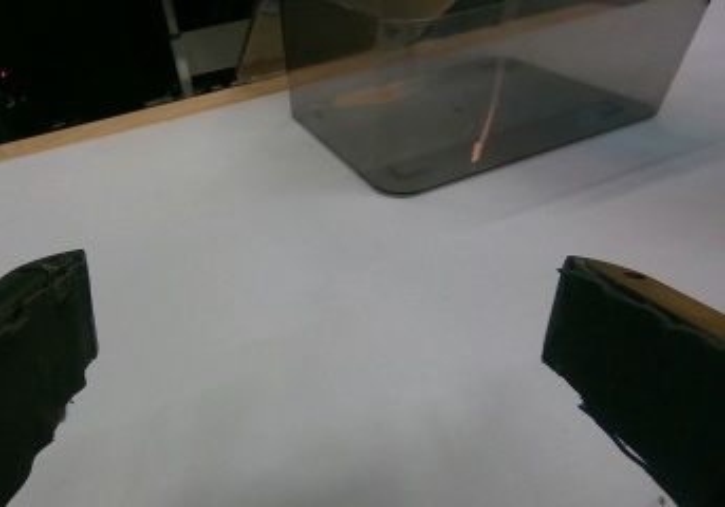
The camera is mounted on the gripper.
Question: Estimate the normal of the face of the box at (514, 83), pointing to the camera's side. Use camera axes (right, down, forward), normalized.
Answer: [0.47, 0.56, -0.68]

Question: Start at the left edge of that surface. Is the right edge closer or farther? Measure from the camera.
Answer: farther

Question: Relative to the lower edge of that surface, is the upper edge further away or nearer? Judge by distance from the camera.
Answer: nearer

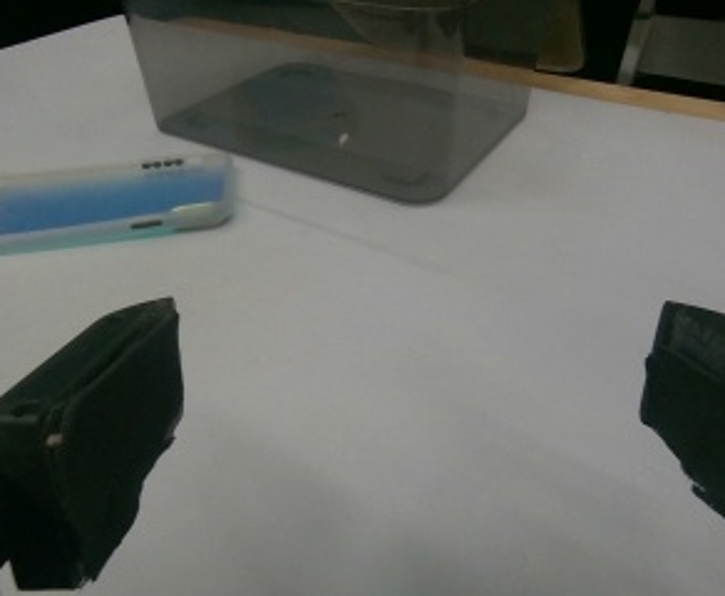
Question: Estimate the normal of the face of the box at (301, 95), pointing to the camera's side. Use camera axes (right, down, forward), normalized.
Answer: [-0.54, 0.57, -0.62]

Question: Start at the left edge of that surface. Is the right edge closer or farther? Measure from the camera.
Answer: closer

